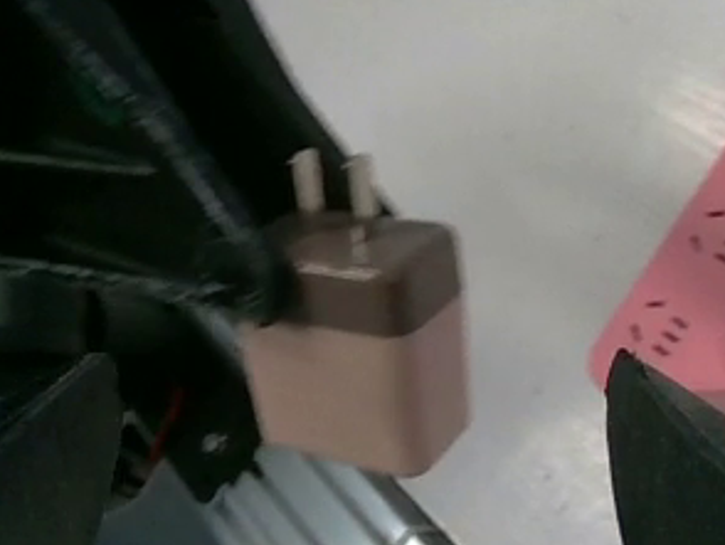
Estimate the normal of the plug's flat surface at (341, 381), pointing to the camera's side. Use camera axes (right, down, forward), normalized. (-0.48, 0.41, -0.77)
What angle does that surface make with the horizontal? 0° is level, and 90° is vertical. 38°
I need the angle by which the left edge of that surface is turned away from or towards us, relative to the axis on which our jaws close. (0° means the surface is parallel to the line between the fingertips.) 26° away from us
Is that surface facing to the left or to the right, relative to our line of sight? to the left
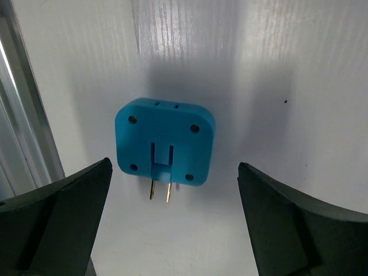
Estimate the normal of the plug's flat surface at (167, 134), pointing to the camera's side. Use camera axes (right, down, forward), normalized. (-0.17, 0.42, -0.89)
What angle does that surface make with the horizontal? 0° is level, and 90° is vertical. 1°
